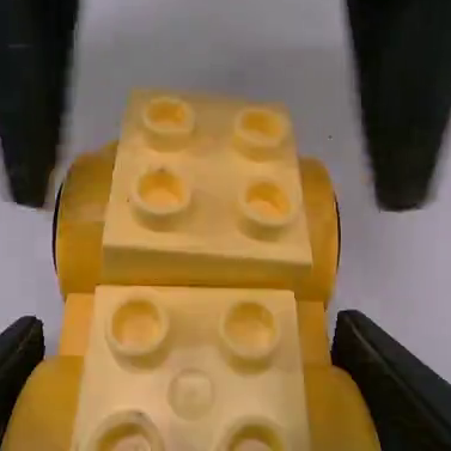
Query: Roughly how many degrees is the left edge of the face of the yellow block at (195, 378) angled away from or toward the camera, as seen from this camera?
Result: toward the camera by 3°
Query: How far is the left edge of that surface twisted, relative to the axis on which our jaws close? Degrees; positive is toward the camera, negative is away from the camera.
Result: 3
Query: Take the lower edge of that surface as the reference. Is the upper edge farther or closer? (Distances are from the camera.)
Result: farther
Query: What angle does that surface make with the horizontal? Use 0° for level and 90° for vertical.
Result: 2°
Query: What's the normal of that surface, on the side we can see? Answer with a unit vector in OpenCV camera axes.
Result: [0.10, -0.52, -0.85]
